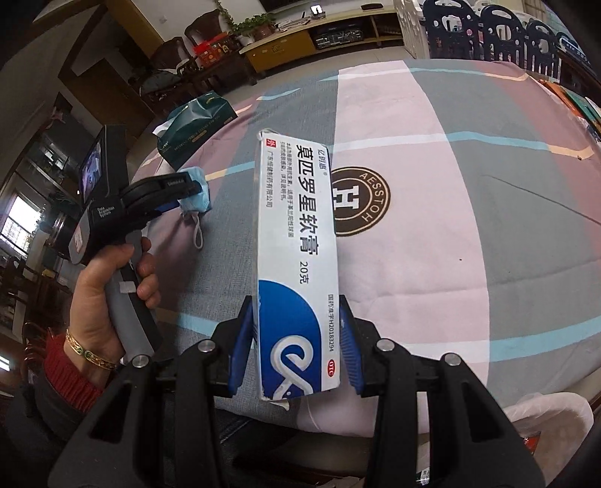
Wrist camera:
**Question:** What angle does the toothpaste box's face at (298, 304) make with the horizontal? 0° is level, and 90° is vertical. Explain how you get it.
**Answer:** Normal (right, down, forward): x=0.41, y=-0.20, z=-0.89
Up: x=-0.36, y=-0.45, z=-0.82
Result: 48°

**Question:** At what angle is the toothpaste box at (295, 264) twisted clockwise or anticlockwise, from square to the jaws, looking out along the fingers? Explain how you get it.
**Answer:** Ends: upper (289, 128); lower (301, 399)
Axis, lower to upper (right, down, forward): x=-0.05, y=-0.98, z=0.19
Fingers: x=-0.01, y=-0.26, z=0.97
Result: Anticlockwise by 3°

